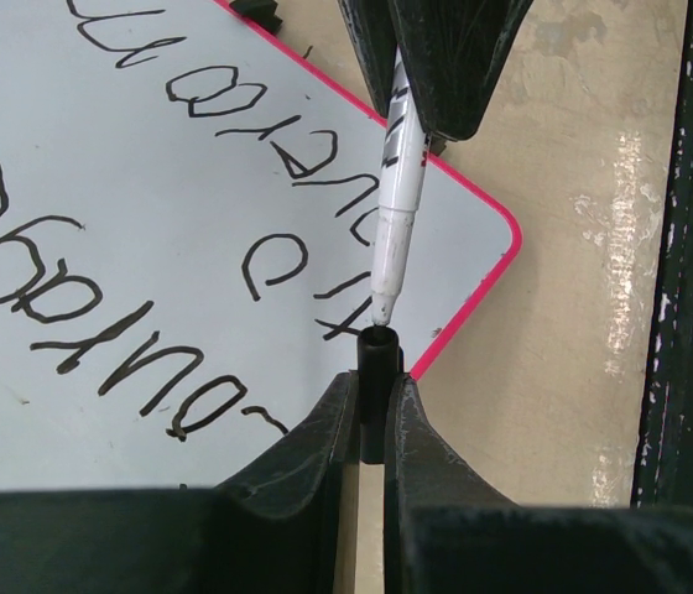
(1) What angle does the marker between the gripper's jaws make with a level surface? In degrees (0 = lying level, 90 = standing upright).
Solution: 25 degrees
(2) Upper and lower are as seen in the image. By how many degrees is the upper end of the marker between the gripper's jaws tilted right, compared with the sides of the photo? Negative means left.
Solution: 6
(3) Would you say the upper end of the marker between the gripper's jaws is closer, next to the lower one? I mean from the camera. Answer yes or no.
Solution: yes
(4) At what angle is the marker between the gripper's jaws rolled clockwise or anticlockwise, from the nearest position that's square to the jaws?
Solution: 6 degrees clockwise
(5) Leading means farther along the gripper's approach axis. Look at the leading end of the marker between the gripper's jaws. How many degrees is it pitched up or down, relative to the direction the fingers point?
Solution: 63 degrees up
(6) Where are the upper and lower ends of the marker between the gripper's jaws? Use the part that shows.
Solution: column 411, row 51 and column 385, row 325
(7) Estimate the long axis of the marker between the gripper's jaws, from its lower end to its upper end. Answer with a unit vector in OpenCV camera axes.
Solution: x=0.06, y=-0.93, z=-0.36
